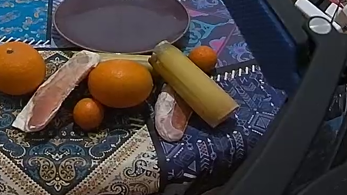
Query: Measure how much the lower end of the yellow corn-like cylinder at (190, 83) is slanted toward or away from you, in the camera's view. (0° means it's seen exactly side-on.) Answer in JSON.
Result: {"direction": "toward", "degrees": 8}
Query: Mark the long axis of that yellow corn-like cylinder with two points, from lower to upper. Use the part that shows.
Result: (225, 118) and (155, 46)
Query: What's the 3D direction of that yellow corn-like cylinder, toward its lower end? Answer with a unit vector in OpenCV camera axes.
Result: (0.64, 0.76, -0.13)
